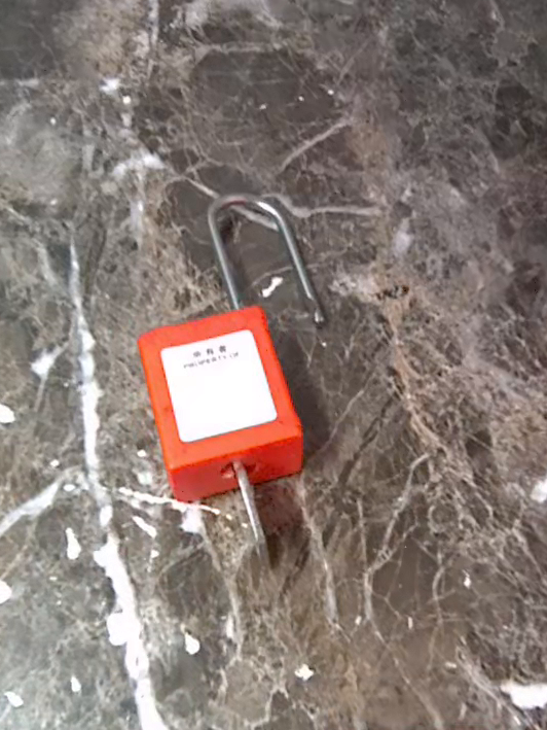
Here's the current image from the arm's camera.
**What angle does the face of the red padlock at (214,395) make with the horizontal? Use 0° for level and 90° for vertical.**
2 deg

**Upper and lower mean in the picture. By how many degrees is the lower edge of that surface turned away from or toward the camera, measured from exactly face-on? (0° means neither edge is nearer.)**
toward the camera by 34 deg

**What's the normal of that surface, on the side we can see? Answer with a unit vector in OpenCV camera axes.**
[-0.02, -0.59, -0.80]

